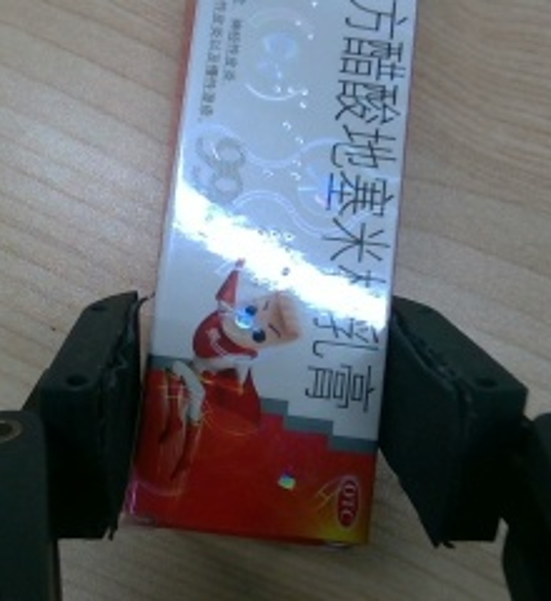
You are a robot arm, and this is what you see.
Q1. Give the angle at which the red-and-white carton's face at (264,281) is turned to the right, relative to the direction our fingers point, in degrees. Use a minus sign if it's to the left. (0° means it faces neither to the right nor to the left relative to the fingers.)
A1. -1

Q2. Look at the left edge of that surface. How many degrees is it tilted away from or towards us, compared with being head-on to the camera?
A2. 5° towards

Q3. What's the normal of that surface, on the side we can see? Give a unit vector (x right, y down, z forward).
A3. (0.11, -0.08, -0.99)

